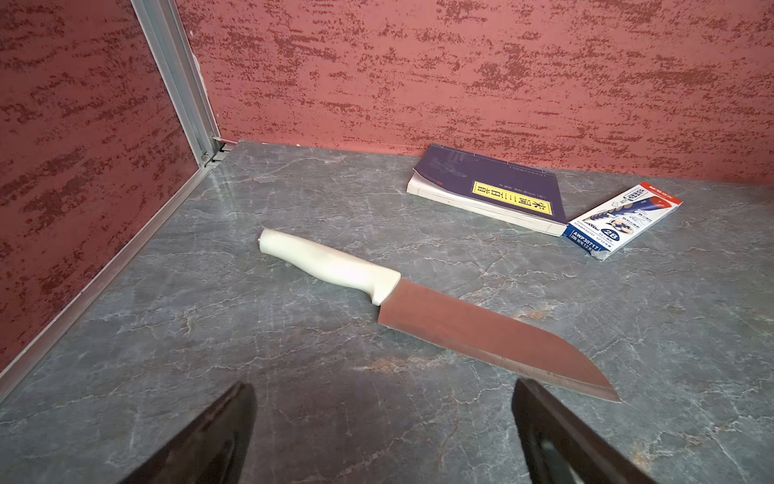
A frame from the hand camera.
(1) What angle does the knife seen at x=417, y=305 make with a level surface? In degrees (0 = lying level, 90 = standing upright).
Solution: 6 degrees.
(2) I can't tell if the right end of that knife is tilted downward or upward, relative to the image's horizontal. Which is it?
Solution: Down.
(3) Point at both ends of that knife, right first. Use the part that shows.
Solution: x=621, y=394 and x=259, y=235
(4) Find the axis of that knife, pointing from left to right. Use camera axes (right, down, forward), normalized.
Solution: x=0.93, y=0.36, z=-0.13
